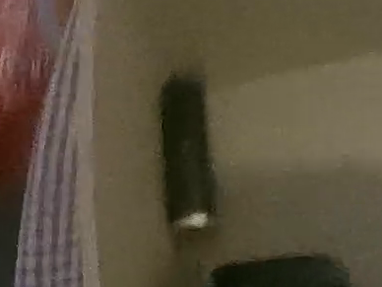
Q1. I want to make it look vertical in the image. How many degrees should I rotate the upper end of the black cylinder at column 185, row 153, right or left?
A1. Turn it 5° right

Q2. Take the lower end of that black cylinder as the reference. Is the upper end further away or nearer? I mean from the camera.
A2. Further away

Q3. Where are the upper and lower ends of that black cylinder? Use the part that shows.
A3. column 180, row 74 and column 193, row 233

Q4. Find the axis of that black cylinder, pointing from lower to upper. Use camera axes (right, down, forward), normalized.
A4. x=-0.07, y=-0.85, z=0.52

